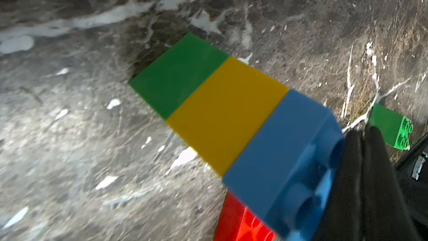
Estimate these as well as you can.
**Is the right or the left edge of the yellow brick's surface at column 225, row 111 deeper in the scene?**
Left

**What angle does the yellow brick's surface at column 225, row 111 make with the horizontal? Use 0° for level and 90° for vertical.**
89 deg

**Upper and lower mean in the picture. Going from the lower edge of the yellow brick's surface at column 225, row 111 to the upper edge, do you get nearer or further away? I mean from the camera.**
Further away

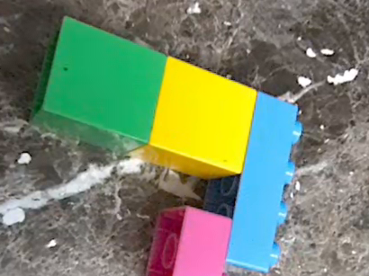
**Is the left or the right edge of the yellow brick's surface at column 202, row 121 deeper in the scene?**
Right

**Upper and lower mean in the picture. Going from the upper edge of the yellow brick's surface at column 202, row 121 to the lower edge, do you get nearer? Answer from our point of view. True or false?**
True

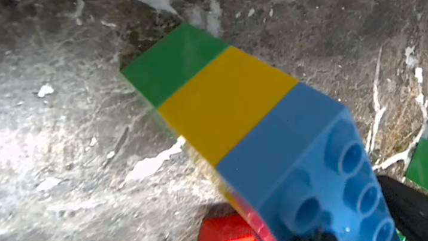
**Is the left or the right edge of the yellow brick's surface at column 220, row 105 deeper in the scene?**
Left

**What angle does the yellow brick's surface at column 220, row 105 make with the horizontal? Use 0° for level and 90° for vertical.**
87 deg

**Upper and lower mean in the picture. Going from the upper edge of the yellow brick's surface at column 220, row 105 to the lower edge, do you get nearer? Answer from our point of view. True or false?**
True

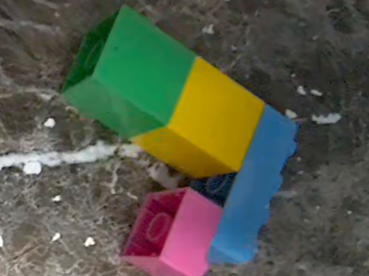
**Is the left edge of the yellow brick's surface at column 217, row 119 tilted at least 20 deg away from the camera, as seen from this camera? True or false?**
False

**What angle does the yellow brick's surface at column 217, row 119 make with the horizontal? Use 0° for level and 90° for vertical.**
1 deg

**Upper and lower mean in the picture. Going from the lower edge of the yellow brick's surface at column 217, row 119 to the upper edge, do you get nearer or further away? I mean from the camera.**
Further away

